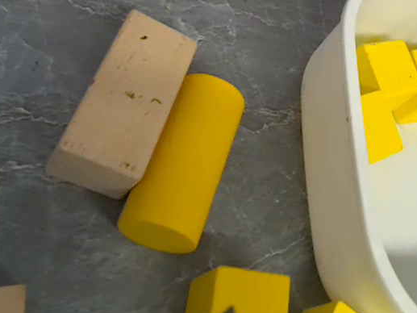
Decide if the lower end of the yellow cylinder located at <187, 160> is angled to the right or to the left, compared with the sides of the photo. To the left.
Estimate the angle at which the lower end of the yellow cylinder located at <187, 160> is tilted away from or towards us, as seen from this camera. 22° towards us.
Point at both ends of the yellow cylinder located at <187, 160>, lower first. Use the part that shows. <153, 248> and <219, 78>
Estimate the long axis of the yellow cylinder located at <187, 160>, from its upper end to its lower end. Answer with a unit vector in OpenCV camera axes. x=-0.32, y=0.87, z=-0.38
